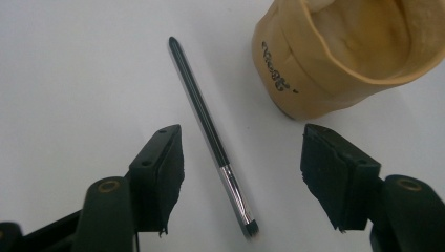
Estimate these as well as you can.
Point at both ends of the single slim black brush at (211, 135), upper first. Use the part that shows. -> (171, 36) and (251, 236)
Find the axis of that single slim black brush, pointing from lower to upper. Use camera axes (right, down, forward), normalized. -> x=-0.38, y=-0.92, z=0.10
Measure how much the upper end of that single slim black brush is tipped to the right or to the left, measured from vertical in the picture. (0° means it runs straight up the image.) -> Left by 22 deg.
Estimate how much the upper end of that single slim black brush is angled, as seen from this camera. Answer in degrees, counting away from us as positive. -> 6
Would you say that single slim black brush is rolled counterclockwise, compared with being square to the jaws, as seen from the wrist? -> Yes.
